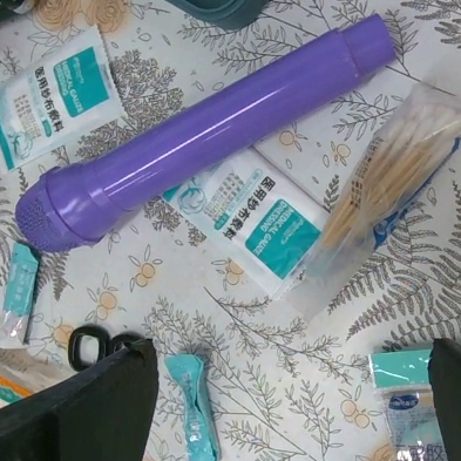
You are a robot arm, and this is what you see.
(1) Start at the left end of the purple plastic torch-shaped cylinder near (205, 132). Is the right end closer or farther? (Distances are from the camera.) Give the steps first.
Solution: Ends: right (388, 33); left (23, 233)
Axis, left to right (right, down, forward): [0.86, -0.42, -0.30]
Result: closer
